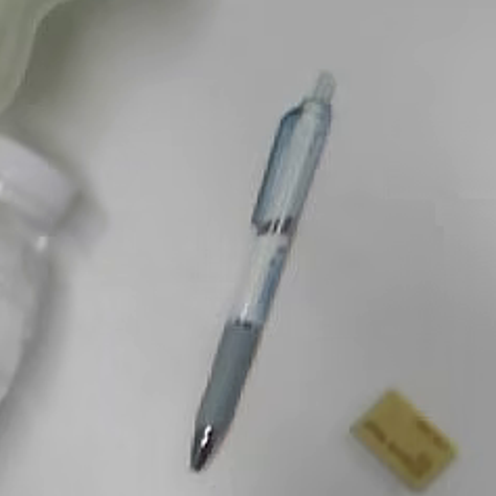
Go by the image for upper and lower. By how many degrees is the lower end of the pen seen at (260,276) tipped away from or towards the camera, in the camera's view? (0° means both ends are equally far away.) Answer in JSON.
{"direction": "towards", "degrees": 7}
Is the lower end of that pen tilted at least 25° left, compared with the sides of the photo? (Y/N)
N
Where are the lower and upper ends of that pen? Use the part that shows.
(201,472) and (321,71)
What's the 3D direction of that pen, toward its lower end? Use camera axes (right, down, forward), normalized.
(-0.30, 0.95, -0.14)
